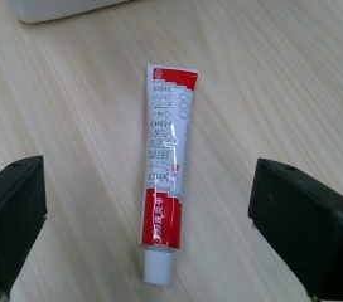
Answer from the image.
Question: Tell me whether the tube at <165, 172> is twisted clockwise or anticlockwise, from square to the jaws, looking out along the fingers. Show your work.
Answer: Ends: upper <175, 66>; lower <155, 284>
Axis, lower to upper (right, down, forward): x=0.08, y=-0.93, z=0.36
Fingers: x=-0.18, y=-0.31, z=0.93
Result: clockwise

